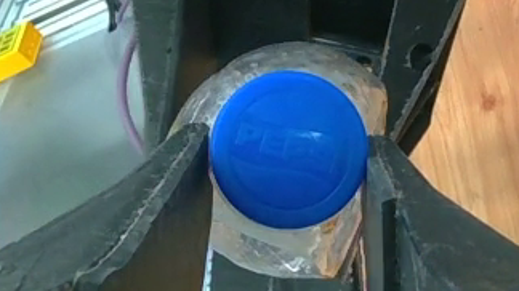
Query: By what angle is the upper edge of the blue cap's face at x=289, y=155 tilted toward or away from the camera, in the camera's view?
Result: toward by 2°
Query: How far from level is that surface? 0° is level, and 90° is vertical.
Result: 46°
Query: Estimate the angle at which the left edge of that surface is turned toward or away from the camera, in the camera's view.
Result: away by 3°
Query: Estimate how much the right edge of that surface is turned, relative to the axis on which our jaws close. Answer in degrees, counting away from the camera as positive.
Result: 0
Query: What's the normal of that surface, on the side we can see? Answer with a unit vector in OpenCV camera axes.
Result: (-0.10, 0.03, -0.99)
